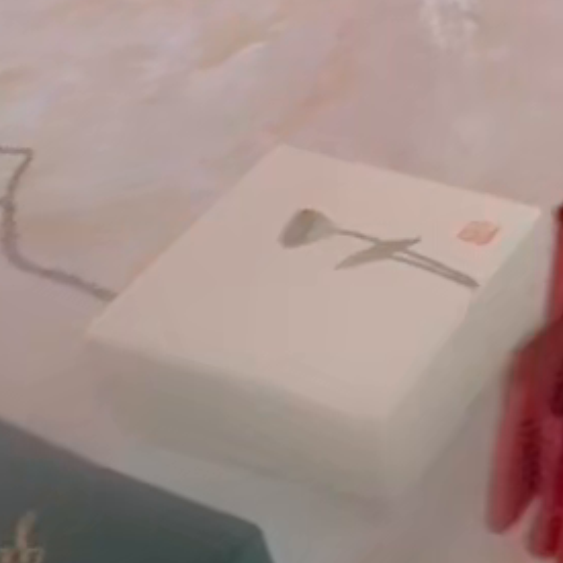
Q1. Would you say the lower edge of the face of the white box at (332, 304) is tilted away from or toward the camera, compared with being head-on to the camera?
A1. Toward

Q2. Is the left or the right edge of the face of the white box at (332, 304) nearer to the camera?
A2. Right

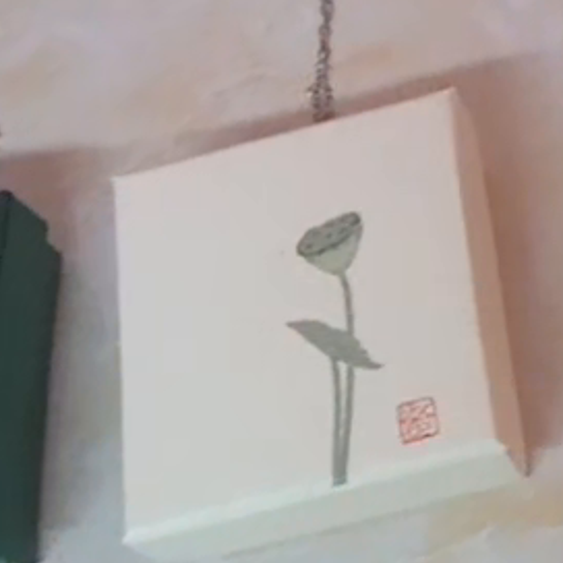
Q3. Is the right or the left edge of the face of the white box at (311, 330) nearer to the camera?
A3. Right

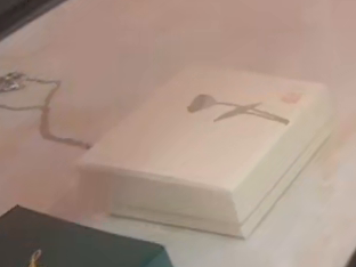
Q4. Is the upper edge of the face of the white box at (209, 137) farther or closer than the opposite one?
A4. Farther

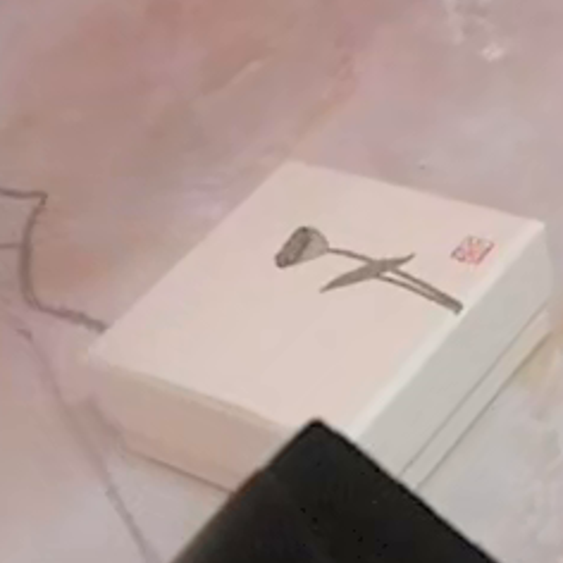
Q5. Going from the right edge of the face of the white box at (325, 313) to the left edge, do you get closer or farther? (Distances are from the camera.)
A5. Farther

